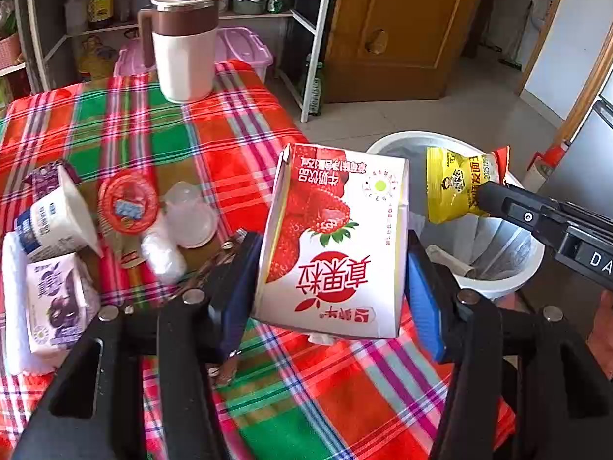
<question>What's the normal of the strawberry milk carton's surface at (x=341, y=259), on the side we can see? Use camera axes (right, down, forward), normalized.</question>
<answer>(-0.01, -0.29, -0.96)</answer>
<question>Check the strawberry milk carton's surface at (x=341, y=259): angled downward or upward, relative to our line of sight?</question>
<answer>up</answer>
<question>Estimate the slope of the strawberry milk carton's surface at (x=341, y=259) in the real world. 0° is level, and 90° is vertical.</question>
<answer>20°</answer>
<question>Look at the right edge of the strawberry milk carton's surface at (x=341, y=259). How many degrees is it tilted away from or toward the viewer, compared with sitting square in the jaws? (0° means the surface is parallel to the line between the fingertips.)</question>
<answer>away by 3°</answer>
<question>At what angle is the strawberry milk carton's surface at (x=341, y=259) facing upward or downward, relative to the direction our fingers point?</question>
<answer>up by 45°</answer>
